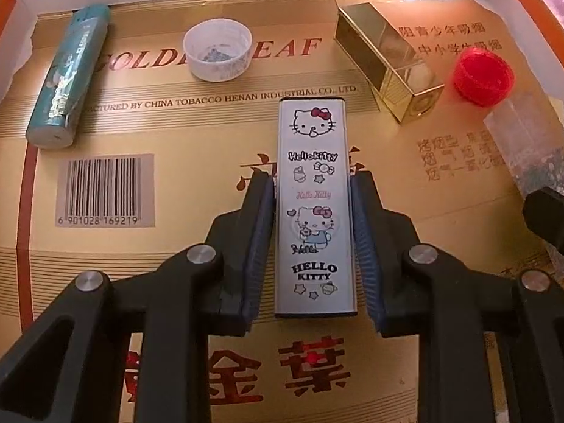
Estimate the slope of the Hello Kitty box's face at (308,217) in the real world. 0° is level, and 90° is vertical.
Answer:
5 degrees
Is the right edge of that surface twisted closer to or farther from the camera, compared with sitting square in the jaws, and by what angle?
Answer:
Farther from the camera by 4 degrees
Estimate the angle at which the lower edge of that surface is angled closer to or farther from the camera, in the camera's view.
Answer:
Closer to the camera by 15 degrees
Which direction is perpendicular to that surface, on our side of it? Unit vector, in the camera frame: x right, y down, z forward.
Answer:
(0.01, -0.27, -0.96)
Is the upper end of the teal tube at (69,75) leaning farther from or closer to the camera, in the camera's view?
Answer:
Farther from the camera
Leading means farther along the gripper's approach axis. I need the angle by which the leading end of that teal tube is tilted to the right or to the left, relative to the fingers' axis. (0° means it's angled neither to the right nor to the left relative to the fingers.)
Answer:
To the left by 11 degrees
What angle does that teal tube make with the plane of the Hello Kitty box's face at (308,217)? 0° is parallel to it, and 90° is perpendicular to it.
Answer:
7 degrees
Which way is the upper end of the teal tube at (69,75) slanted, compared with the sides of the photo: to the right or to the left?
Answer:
To the right
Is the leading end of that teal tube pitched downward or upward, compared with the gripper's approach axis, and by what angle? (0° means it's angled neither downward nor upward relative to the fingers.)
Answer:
Upward by 34 degrees
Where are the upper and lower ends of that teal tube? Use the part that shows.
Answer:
(99,1) and (46,150)
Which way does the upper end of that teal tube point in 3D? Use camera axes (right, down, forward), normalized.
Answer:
(-0.11, -0.92, 0.38)
